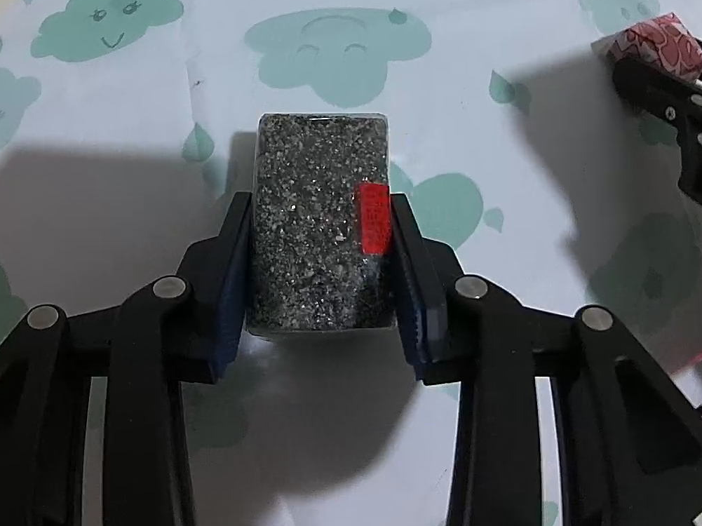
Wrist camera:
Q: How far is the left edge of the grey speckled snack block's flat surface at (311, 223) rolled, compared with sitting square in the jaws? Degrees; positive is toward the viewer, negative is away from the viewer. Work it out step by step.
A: Normal (right, down, forward): x=0.08, y=-0.13, z=-0.99
Line between the fingertips: x=1.00, y=-0.01, z=0.08
Result: 0
